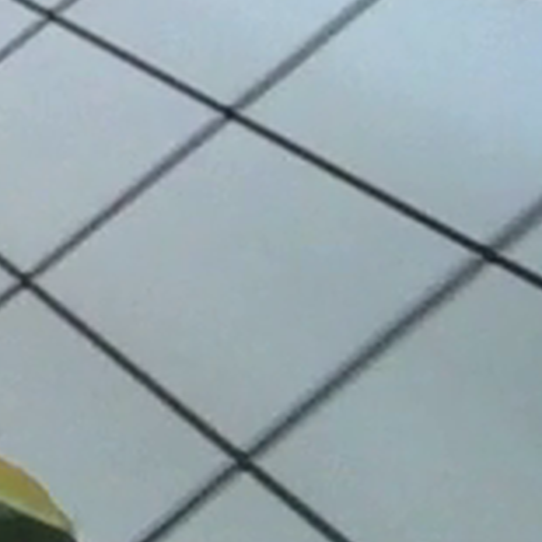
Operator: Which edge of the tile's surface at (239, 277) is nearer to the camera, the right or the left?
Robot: Right
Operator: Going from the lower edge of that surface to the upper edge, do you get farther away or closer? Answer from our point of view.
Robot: Farther away
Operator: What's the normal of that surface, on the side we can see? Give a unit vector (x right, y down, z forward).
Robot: (-0.23, -0.60, -0.76)
